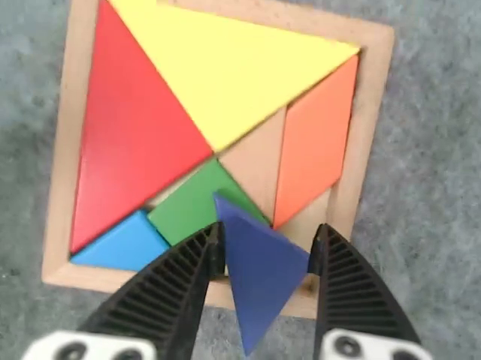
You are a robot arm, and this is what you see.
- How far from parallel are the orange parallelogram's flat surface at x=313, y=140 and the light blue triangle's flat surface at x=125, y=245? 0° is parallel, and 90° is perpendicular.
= 5°
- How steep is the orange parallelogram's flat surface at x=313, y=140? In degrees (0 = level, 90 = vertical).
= 3°
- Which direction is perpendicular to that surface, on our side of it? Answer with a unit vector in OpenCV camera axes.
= (0.06, 0.08, -1.00)
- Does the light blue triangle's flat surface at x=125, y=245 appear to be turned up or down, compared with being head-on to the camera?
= Down
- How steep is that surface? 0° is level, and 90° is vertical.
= 4°
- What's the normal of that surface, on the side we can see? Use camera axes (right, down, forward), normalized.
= (0.04, 0.16, -0.99)
